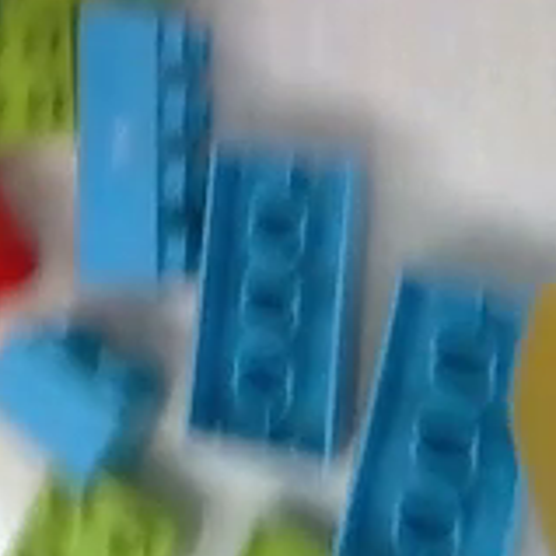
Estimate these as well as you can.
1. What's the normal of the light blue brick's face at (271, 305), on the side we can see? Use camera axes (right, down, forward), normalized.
[-0.21, 0.02, -0.98]
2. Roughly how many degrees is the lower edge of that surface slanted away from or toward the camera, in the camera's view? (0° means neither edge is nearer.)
away by 2°
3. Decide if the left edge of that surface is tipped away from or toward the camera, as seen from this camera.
away
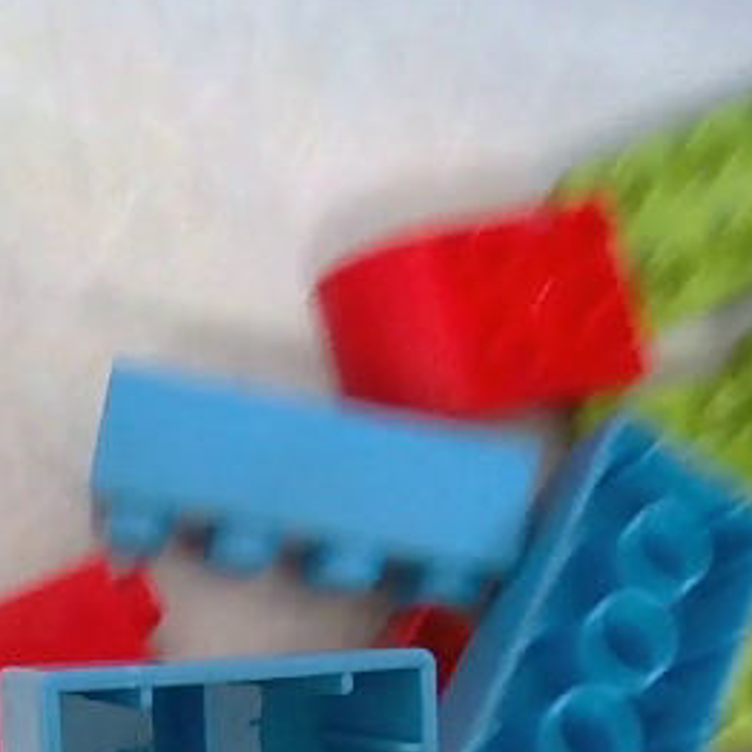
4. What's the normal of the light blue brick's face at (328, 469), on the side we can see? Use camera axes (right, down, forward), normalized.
[0.23, -0.27, -0.93]
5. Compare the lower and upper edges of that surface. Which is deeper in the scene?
upper
